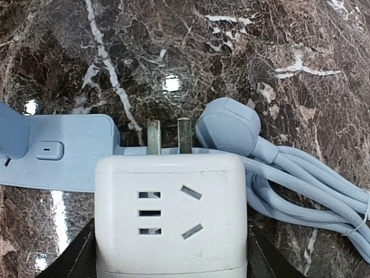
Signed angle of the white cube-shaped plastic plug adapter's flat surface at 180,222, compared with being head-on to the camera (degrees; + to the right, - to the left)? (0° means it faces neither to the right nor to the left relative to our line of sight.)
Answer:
4
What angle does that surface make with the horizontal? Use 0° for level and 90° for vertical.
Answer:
2°.
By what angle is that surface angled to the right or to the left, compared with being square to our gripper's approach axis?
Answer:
To the right by 4°.
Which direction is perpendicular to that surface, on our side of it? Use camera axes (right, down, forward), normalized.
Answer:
[0.09, -0.19, -0.98]
